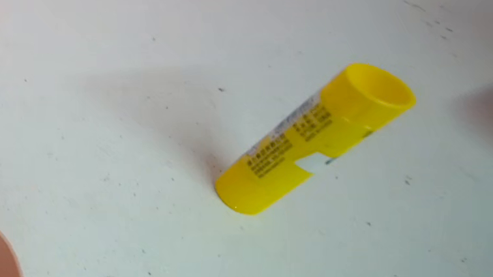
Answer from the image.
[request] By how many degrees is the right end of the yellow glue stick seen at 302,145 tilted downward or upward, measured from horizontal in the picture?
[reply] 38° upward.
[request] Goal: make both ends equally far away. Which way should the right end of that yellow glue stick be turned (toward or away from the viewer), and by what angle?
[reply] Turn it 34° away from the viewer.
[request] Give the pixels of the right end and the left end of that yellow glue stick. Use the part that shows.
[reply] 391,74 and 226,204
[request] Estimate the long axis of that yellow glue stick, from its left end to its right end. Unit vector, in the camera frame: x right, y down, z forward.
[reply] (0.54, -0.60, -0.58)
